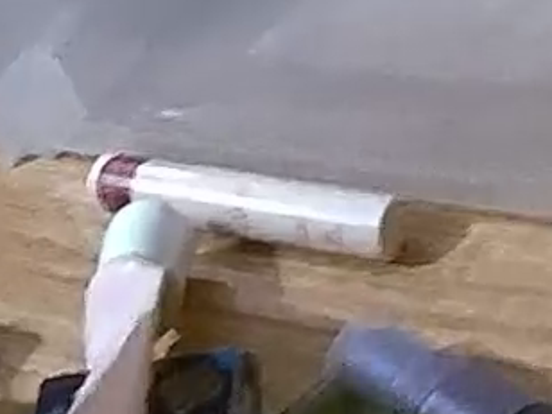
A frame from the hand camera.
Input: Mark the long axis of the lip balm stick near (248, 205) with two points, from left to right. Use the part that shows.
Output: (91, 167) and (405, 240)
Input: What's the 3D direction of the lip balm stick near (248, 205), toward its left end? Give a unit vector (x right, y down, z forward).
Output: x=-0.84, y=-0.19, z=0.51
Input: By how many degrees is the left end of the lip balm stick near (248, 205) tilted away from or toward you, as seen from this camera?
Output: away from me by 33 degrees
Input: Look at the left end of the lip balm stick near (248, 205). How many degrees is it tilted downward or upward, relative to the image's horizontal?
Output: upward by 13 degrees
